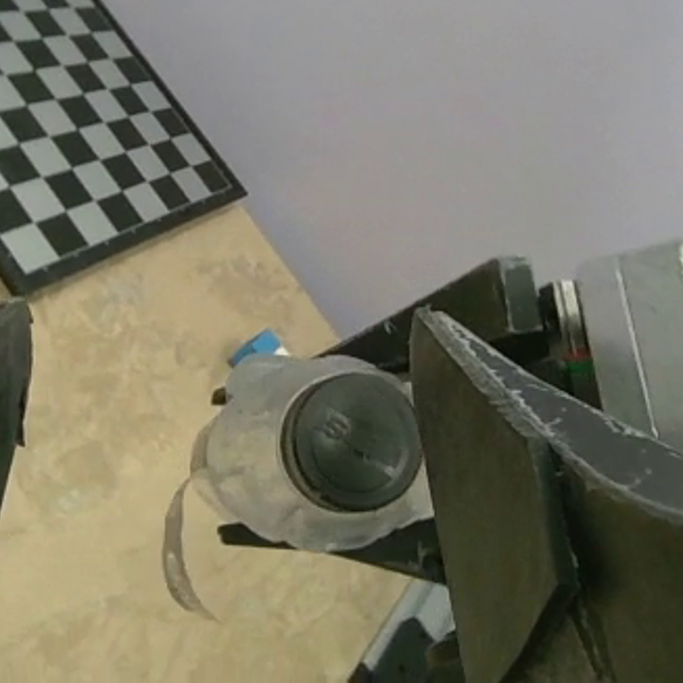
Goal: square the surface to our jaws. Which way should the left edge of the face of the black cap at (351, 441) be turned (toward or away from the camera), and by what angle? turn it 2 degrees away from the camera
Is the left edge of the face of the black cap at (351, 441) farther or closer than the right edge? closer
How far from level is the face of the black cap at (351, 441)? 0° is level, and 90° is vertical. 44 degrees
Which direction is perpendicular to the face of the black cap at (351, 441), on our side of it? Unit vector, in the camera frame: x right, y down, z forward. (0.14, -0.12, -0.98)
